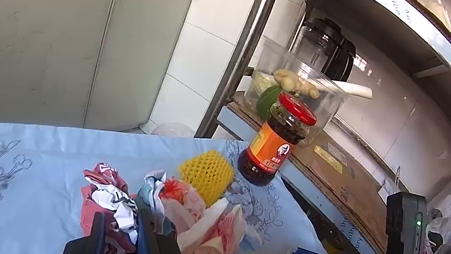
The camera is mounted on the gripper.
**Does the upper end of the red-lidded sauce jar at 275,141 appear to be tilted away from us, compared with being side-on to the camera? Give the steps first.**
Ends: upper 301,102; lower 245,178
Axis, lower to upper (right, down, forward): x=0.50, y=-0.77, z=-0.40
Result: No.

